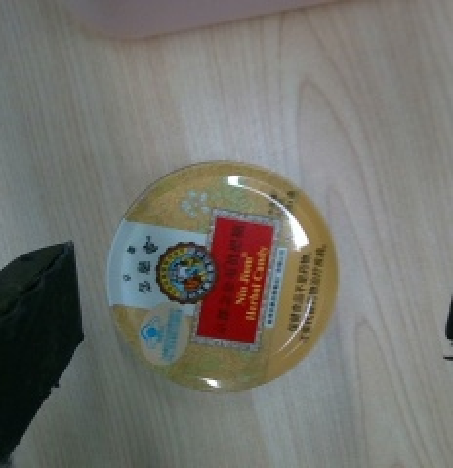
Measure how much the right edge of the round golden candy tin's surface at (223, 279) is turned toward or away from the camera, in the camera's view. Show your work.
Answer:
Normal (right, down, forward): [0.08, 0.06, -0.99]
Result: 5 deg away from the camera
